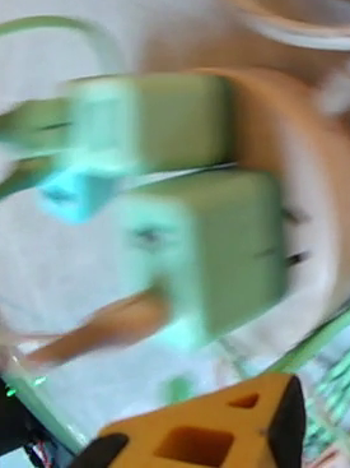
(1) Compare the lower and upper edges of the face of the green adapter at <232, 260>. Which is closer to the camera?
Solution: Upper.
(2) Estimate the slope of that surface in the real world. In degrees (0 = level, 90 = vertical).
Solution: 89°.
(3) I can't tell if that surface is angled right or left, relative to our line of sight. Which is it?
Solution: Right.
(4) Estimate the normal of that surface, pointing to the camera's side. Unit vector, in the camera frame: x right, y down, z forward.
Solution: x=0.68, y=0.08, z=-0.73
